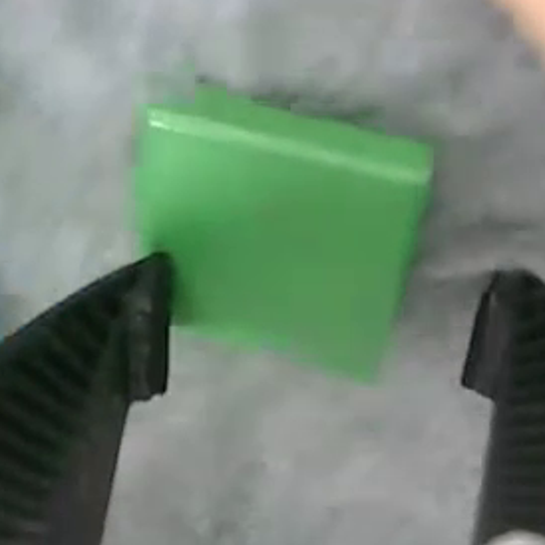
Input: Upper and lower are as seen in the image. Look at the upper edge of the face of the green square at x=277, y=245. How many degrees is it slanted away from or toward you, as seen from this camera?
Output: toward me by 40°
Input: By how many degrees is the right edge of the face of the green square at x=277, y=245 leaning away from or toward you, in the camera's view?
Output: toward me by 11°
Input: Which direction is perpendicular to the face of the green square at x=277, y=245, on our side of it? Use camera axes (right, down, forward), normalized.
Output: x=-0.15, y=0.66, z=-0.73
